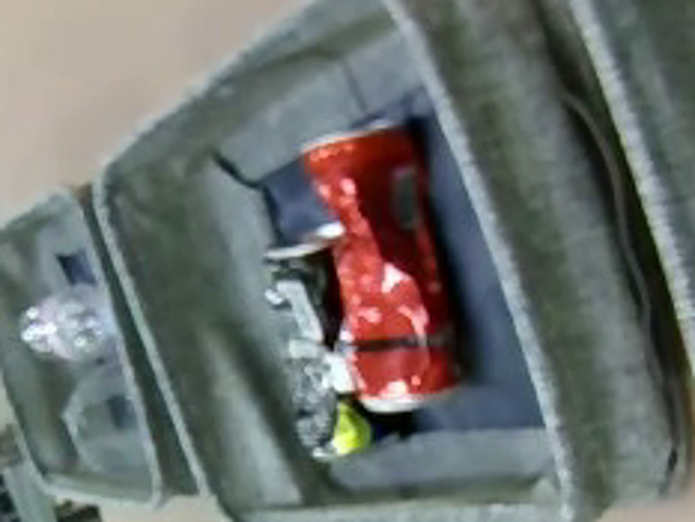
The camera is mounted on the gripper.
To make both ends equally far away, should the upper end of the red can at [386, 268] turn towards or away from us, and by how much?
Turn it 3° away from us
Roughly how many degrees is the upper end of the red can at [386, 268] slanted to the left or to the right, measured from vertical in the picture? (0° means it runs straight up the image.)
9° left
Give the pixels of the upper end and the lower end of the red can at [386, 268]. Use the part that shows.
[360, 127] and [408, 410]
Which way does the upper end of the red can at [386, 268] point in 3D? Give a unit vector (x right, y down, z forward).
x=-0.16, y=-0.99, z=-0.05
